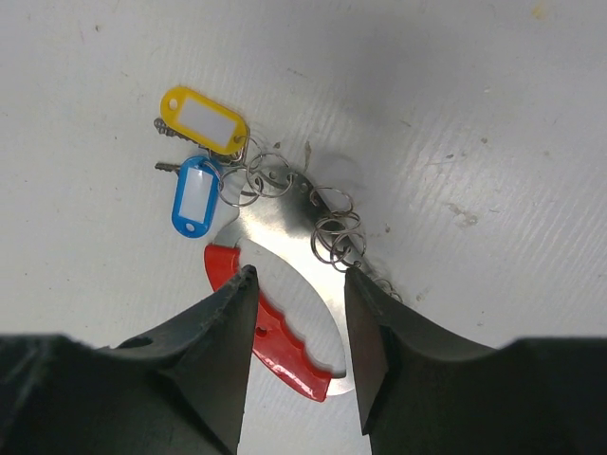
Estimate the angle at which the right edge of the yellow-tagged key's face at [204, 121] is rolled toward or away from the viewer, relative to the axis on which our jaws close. Toward the viewer by 8°.
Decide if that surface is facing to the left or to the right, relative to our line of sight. To the left.
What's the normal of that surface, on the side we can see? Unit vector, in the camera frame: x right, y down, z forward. x=-0.14, y=0.17, z=-0.97
